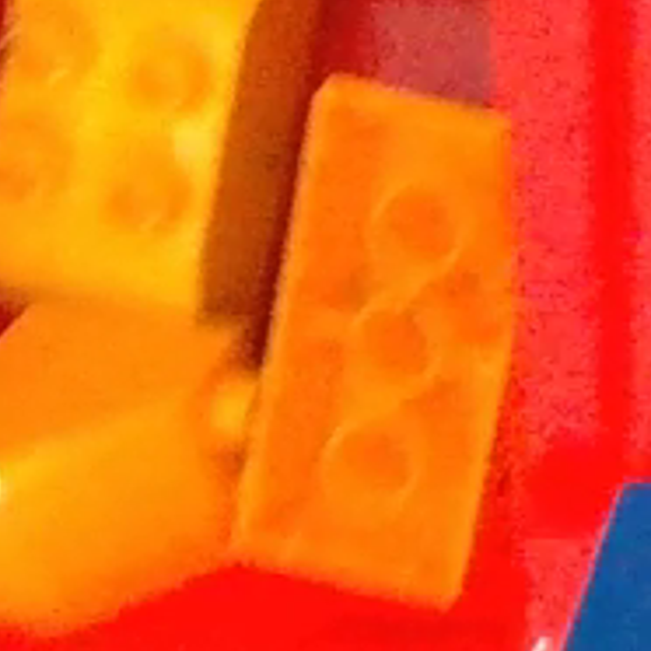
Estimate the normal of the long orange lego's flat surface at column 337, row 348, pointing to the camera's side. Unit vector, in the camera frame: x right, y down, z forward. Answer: (-0.49, 0.10, -0.86)
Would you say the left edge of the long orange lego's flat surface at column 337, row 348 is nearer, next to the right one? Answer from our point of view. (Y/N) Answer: N
